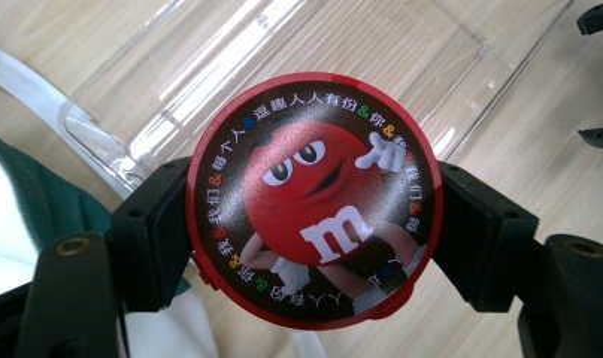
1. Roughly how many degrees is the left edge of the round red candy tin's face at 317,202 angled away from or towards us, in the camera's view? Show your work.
Normal (right, down, forward): x=0.05, y=0.00, z=-1.00
Result: 5° towards.
